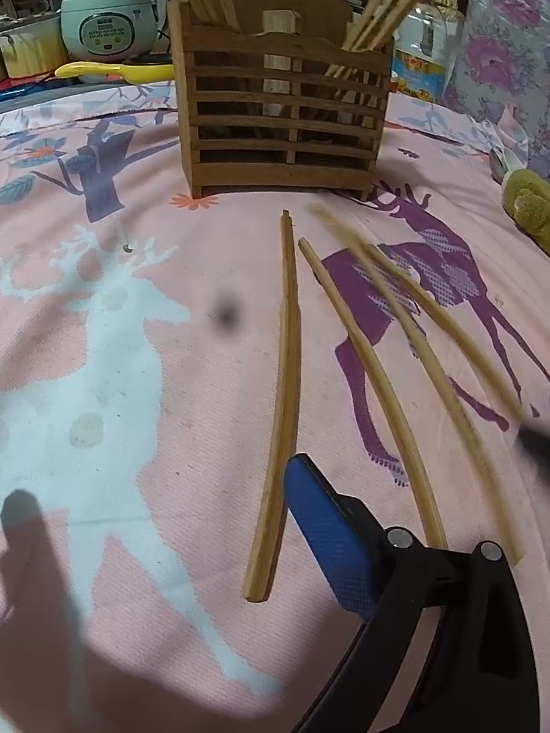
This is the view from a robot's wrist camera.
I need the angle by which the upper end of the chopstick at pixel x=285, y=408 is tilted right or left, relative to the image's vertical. 5° right
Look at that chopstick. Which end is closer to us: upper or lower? the lower end
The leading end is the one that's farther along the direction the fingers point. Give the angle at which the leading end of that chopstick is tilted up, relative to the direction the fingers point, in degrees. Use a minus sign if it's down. 40
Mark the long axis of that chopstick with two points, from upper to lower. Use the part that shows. x=288, y=210 and x=254, y=602
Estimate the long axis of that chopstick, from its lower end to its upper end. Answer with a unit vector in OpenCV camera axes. (0.06, -0.80, 0.60)
